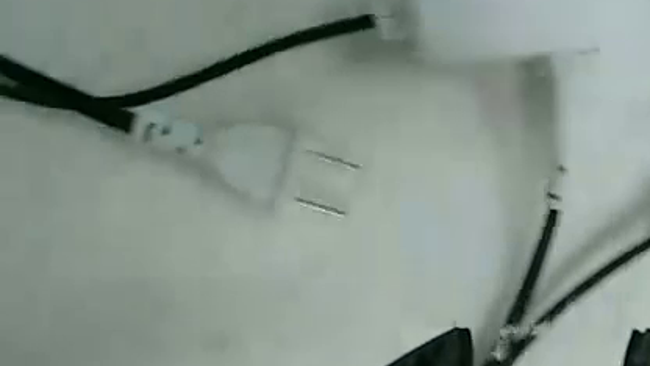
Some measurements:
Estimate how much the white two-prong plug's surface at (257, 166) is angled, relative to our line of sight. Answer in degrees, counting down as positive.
0
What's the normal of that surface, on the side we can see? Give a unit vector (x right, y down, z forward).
x=-0.05, y=0.02, z=-1.00
